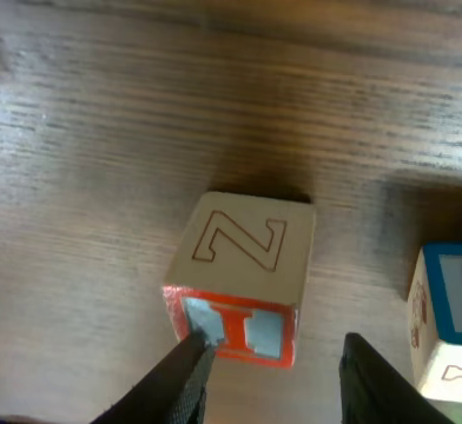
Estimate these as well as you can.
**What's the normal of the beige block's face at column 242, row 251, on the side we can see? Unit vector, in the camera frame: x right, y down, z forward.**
(-0.03, -0.71, -0.70)

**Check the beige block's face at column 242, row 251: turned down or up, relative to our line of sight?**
up

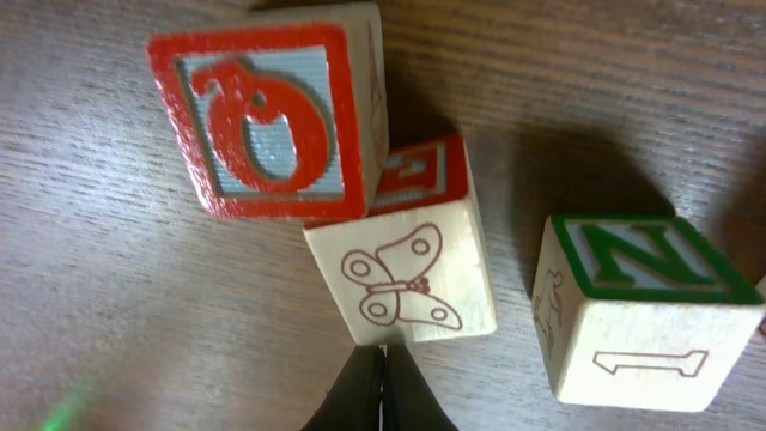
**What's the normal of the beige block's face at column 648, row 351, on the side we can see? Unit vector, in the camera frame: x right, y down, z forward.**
(-0.14, 0.52, -0.84)

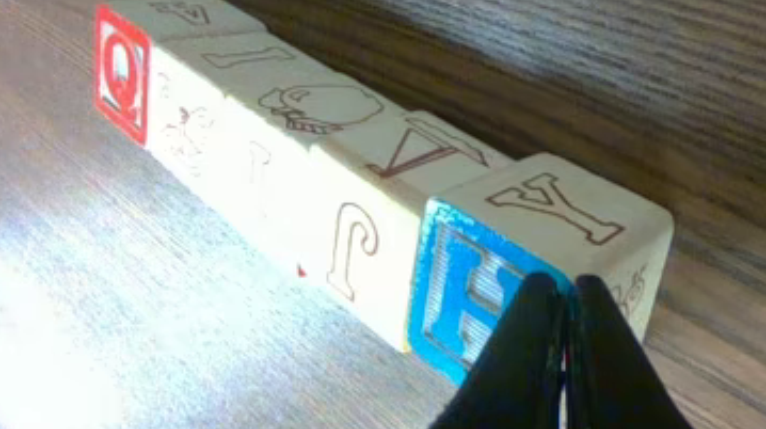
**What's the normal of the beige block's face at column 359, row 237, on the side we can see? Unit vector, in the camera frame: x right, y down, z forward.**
(-0.75, 0.22, -0.62)

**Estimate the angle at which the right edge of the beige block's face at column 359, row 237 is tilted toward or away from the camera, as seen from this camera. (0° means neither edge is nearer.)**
toward by 52°

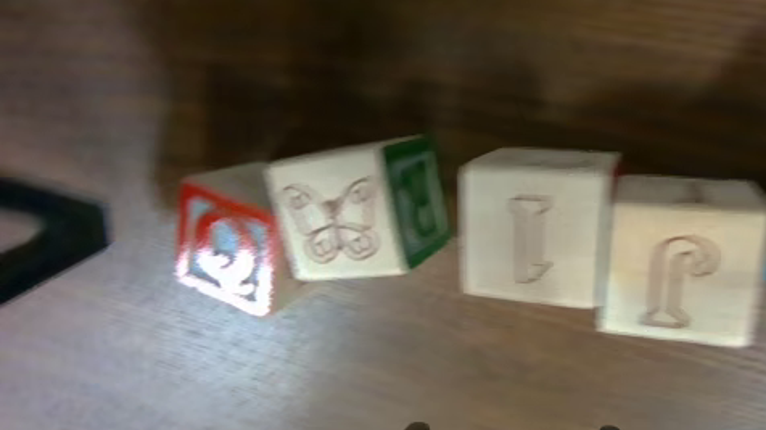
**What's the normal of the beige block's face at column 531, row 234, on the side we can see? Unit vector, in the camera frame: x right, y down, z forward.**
(-0.48, 0.24, -0.84)

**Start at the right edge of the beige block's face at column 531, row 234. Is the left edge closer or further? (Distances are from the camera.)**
further

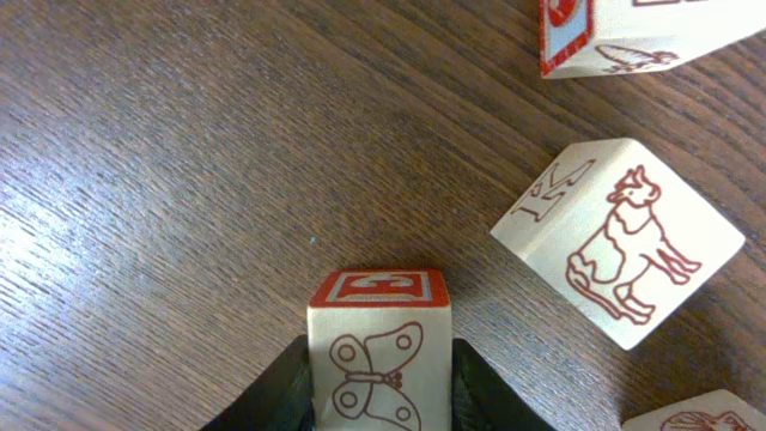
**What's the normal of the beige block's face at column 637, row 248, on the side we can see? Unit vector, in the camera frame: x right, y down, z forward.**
(-0.08, 0.12, -0.99)

